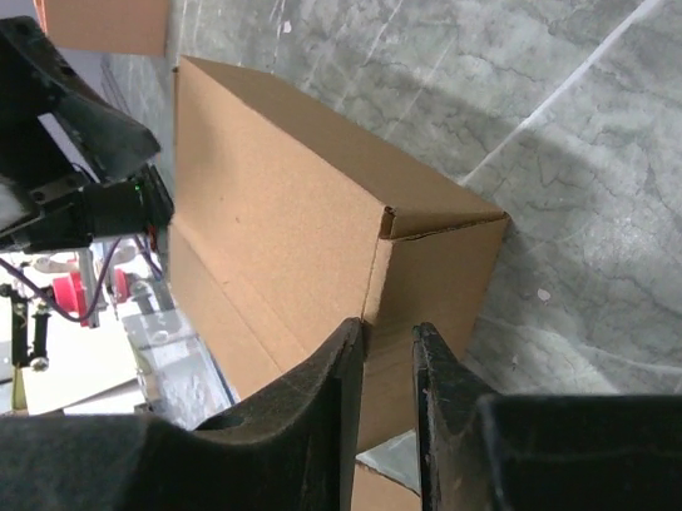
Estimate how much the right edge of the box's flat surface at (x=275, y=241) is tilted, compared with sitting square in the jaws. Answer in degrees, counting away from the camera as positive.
-48

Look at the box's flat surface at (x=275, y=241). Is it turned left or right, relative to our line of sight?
left

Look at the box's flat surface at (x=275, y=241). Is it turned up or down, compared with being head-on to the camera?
down

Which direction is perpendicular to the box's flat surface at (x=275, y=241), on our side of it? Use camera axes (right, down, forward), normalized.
x=-0.83, y=0.12, z=-0.55

